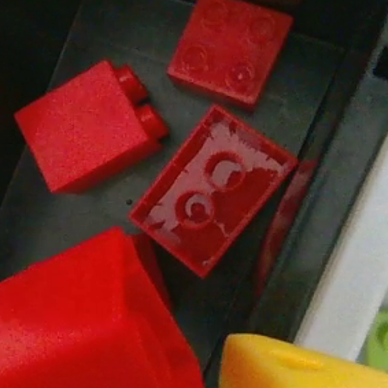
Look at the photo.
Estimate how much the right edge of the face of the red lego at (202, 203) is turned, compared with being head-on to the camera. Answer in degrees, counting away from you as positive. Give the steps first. Normal (right, down, forward): (-0.16, -0.06, -0.98)
Result: -9
